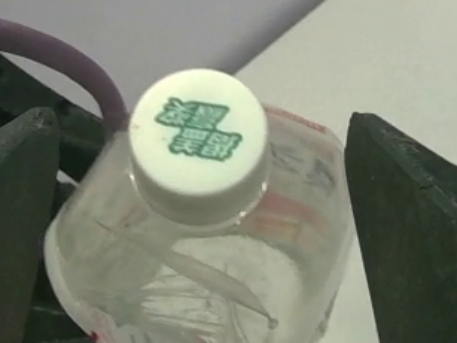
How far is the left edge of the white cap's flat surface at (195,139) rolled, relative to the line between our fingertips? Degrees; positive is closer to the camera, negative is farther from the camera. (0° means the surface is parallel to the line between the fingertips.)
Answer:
0
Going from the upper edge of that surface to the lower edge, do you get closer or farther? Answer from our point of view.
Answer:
closer
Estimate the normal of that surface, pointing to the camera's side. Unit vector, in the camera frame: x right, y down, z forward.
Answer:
[0.03, -0.26, -0.97]
